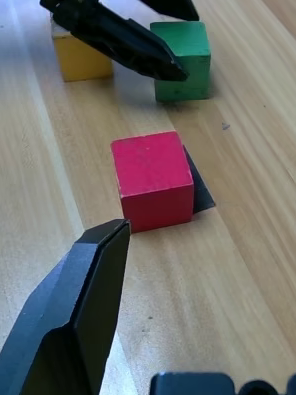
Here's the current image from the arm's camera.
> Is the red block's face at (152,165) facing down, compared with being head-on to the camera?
No.
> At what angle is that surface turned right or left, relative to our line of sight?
Left by 4°.
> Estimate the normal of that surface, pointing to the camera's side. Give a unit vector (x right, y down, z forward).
(-0.07, -0.52, -0.85)
